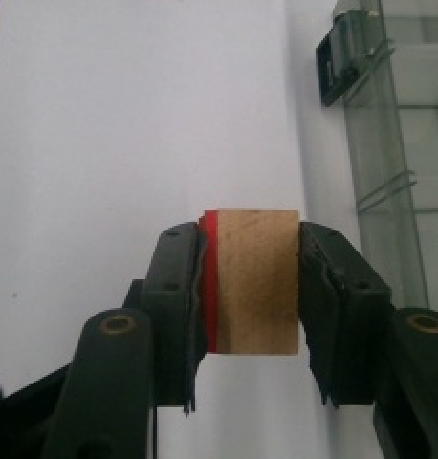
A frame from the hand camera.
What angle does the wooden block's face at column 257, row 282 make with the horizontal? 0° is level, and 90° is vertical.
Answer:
14°
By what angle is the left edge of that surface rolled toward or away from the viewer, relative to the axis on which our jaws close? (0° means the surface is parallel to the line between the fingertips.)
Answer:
Toward the viewer by 2°
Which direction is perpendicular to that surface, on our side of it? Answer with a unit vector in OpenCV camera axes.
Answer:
[0.05, 0.02, -1.00]
